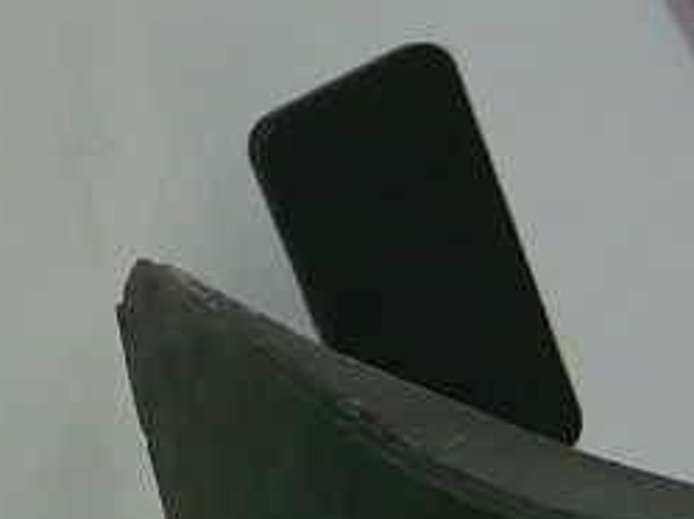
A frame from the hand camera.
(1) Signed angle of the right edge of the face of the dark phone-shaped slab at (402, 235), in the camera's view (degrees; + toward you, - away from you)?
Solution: -34
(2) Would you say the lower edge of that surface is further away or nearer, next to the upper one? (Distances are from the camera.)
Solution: Further away.
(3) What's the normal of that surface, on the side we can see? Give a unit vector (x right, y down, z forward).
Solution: (0.52, 0.23, -0.83)
